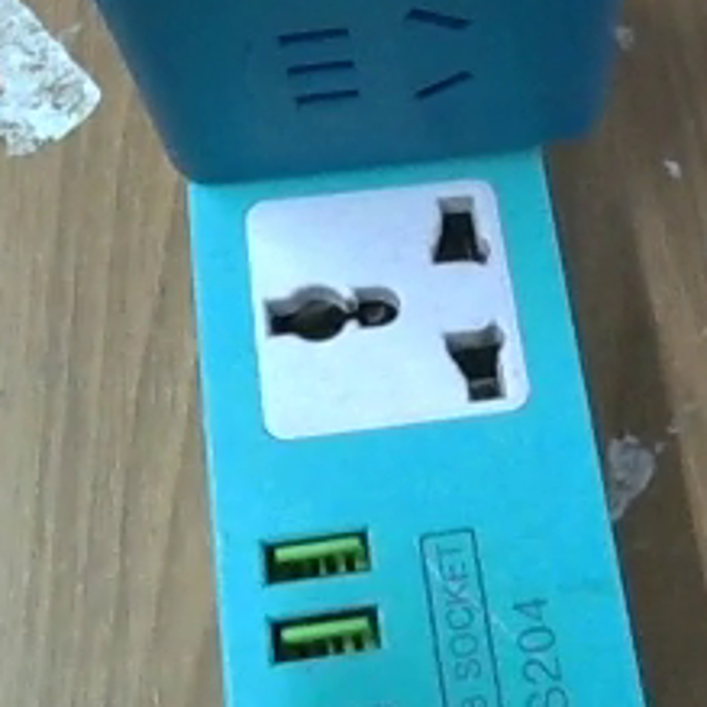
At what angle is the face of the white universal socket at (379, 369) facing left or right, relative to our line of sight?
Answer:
1 degree left
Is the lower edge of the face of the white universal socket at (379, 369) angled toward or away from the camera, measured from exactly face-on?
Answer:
toward the camera
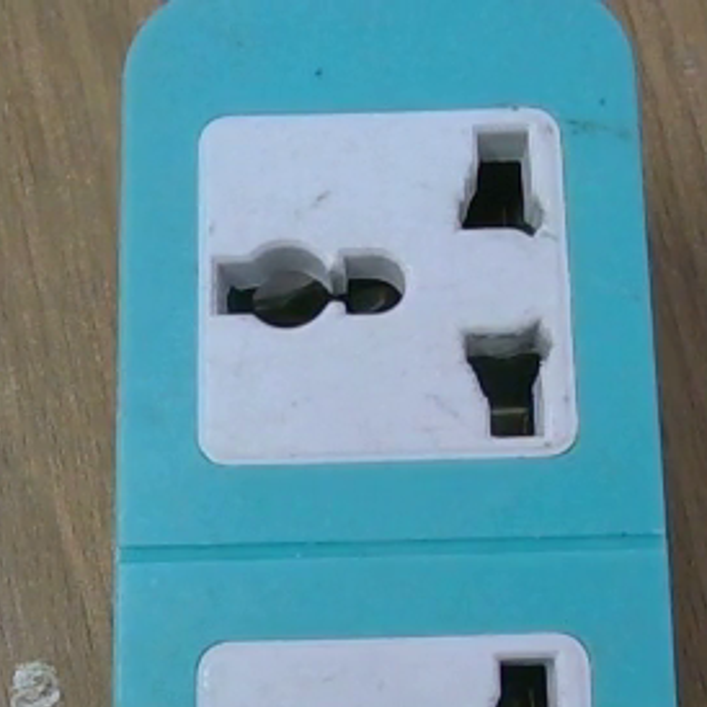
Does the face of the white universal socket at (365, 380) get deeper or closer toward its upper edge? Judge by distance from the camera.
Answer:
deeper
